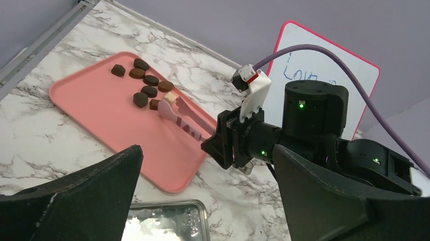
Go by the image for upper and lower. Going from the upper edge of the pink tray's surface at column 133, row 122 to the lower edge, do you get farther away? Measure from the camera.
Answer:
No
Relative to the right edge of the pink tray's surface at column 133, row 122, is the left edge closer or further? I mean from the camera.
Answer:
Closer
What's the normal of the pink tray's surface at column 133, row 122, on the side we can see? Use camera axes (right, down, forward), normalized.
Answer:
[0.48, -0.52, -0.71]
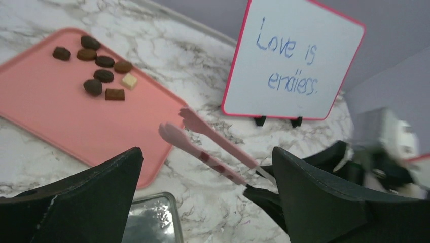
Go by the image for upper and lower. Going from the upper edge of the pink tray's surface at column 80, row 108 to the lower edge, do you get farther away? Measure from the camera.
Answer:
No
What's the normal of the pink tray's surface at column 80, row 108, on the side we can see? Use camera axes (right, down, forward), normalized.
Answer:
[0.48, -0.40, -0.78]
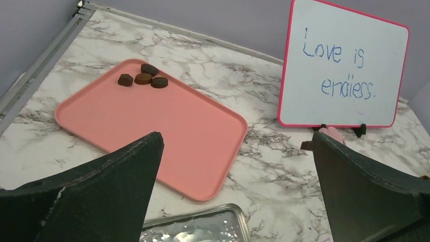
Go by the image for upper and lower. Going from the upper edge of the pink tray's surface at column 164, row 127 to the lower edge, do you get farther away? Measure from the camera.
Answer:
No
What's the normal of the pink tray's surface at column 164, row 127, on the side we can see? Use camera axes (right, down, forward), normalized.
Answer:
[0.28, -0.60, -0.75]
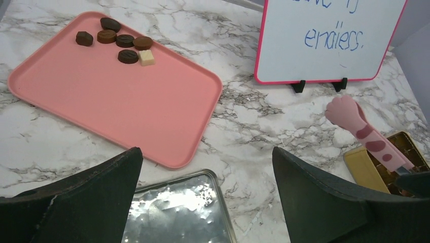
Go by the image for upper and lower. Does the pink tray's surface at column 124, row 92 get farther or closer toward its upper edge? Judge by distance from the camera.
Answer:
Farther
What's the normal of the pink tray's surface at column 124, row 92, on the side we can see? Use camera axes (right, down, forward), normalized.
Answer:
[0.32, -0.40, -0.86]
